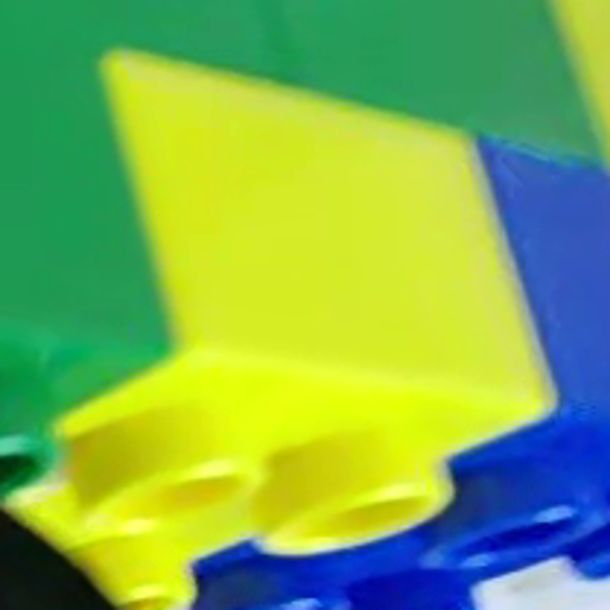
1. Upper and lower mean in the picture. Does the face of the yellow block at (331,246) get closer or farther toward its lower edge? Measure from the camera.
closer
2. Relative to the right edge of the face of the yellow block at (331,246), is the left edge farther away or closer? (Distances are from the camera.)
closer
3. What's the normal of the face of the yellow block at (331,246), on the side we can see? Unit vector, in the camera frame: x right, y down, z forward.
[0.77, -0.44, -0.47]
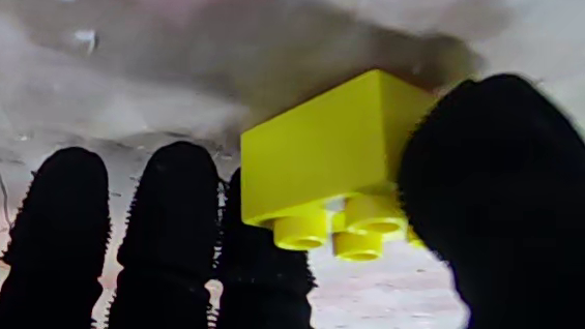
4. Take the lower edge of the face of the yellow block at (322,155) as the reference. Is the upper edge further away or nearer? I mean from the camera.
further away
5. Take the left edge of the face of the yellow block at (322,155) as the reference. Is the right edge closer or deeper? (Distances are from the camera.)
closer
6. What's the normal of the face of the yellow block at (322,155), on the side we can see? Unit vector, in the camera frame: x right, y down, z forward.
[-0.62, -0.20, -0.76]
